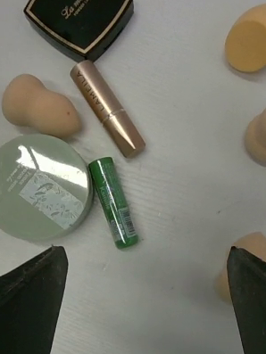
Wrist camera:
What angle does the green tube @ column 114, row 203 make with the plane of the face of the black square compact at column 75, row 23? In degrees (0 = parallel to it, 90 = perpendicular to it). 1 degree.
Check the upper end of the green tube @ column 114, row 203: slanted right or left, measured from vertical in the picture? Left.
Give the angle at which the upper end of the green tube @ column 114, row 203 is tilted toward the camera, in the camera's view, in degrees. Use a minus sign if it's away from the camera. -5
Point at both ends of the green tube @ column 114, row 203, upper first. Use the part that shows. column 98, row 159 and column 130, row 246
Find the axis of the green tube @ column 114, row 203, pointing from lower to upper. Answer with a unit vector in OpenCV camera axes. [-0.35, -0.93, 0.14]
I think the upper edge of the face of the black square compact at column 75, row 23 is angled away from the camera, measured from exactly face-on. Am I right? Yep.
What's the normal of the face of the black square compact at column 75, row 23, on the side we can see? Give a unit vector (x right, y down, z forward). [-0.01, -0.12, -0.99]
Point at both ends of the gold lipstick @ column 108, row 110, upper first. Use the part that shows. column 77, row 64 and column 138, row 153
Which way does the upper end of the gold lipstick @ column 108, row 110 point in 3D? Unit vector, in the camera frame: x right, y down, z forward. [-0.56, -0.82, 0.14]
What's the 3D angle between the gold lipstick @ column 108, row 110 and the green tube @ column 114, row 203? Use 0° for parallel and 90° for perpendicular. 14 degrees.
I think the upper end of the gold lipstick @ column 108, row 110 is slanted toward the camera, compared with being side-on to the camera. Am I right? Nope.
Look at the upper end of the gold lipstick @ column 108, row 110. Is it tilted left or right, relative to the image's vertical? Left.
